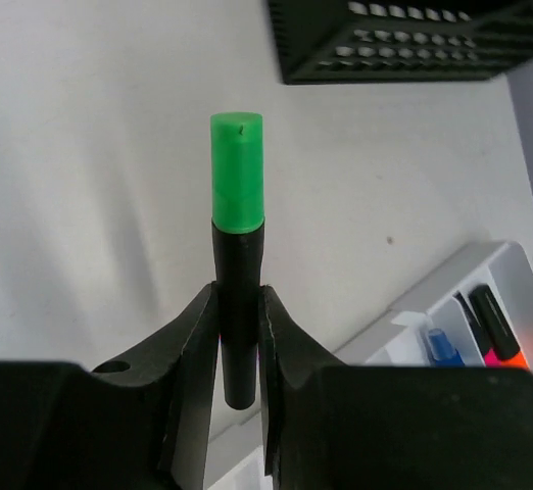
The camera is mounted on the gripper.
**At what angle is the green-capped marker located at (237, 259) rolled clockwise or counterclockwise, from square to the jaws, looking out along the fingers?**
0 degrees

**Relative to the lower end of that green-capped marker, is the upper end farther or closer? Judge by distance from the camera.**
closer

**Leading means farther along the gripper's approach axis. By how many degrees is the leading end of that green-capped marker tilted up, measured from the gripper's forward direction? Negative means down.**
71

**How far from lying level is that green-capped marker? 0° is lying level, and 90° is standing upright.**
34 degrees

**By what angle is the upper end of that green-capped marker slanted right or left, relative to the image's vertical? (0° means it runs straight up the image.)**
left by 1 degree

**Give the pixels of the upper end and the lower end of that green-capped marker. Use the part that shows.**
(234, 112) and (241, 408)

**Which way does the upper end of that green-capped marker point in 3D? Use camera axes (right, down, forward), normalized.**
x=0.02, y=-0.86, z=-0.52

